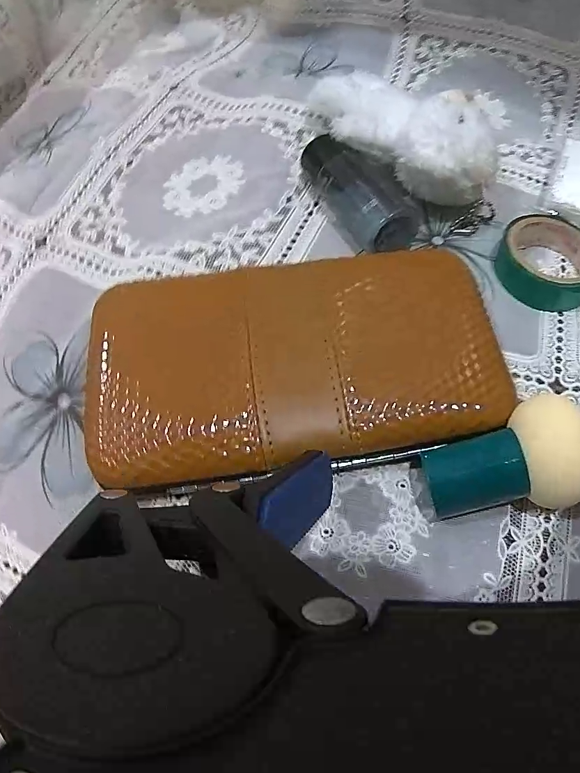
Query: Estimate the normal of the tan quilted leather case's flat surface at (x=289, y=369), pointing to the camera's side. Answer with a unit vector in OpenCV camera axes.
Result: (-0.07, -0.43, -0.90)
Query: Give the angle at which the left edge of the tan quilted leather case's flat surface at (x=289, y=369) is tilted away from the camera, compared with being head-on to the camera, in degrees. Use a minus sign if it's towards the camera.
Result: 4
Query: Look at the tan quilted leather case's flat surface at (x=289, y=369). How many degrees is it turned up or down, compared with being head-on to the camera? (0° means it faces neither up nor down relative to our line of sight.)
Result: up by 28°
